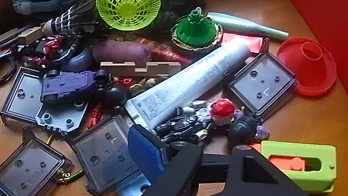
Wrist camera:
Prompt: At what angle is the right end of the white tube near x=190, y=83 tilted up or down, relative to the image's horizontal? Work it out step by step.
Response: Ends: right x=247, y=44; left x=131, y=119
Result: 33° up

